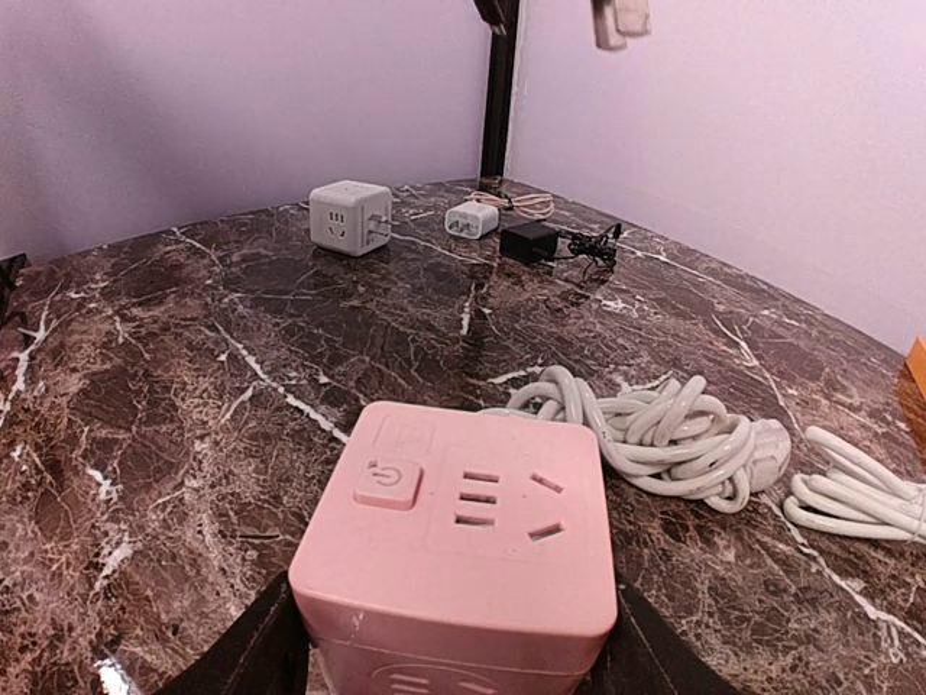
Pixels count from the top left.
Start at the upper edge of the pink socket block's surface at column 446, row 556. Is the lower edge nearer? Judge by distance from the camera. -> yep
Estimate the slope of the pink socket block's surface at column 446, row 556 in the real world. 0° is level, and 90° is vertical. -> 1 degree
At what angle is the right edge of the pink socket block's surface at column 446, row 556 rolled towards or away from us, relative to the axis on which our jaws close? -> 4 degrees away
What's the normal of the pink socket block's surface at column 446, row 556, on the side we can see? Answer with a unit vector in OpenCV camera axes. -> (0.07, -0.86, -0.50)
